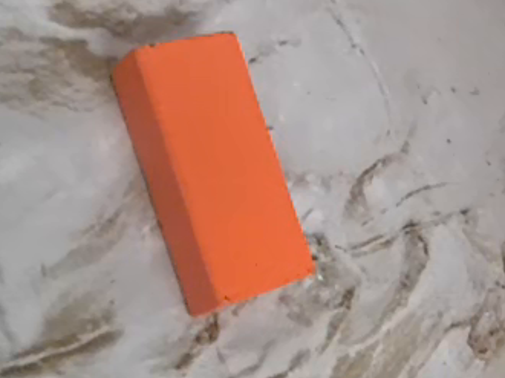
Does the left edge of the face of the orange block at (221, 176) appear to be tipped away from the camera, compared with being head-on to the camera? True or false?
False.

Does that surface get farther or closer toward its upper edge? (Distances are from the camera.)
Farther.

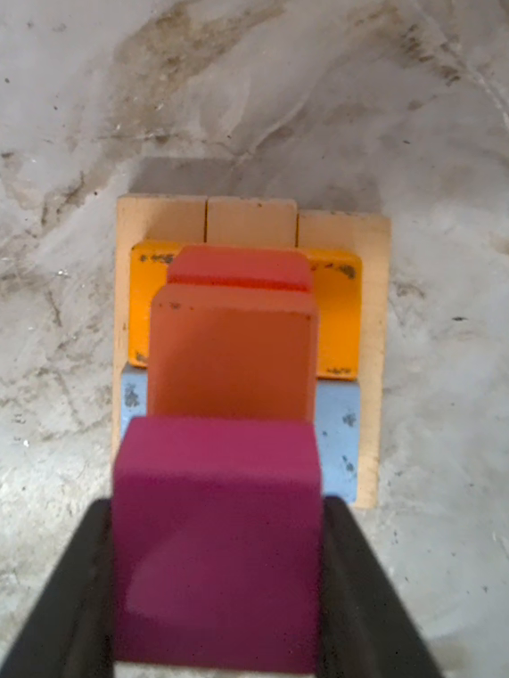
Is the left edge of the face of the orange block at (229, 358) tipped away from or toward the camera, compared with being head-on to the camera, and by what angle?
4 degrees away.

